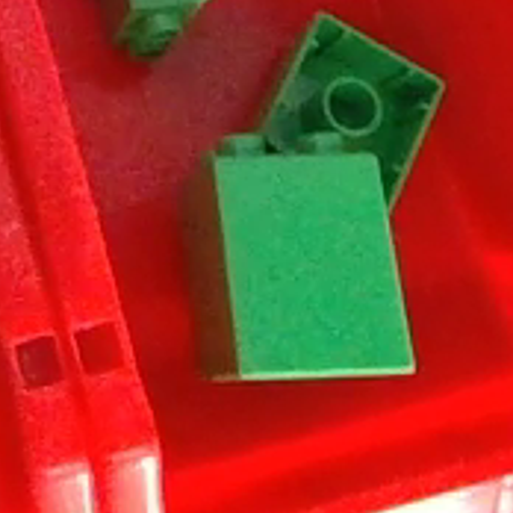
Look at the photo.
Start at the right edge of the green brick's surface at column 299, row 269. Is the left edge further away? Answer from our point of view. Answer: no
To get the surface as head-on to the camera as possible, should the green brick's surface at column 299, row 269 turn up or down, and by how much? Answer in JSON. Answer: {"turn": "down", "degrees": 8}
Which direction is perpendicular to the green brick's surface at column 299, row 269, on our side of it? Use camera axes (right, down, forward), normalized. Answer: x=0.26, y=-0.14, z=-0.96
